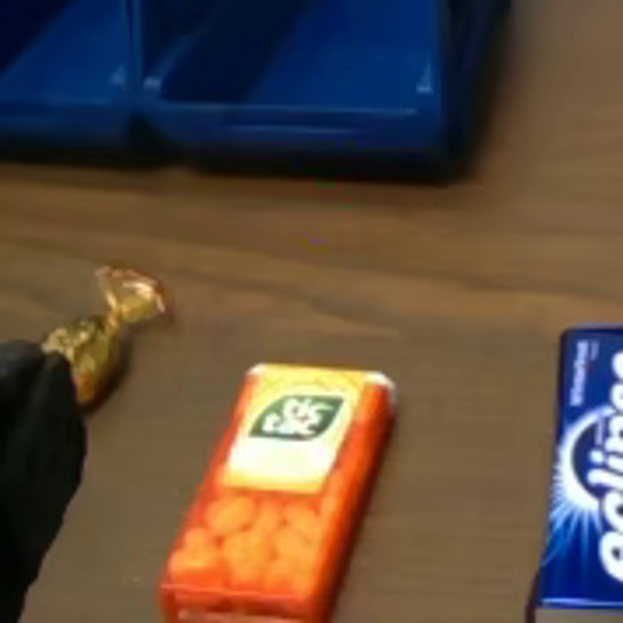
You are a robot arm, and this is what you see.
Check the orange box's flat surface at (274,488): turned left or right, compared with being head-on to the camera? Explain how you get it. Normal (right, down, forward): [-0.18, -0.70, -0.70]
Result: left
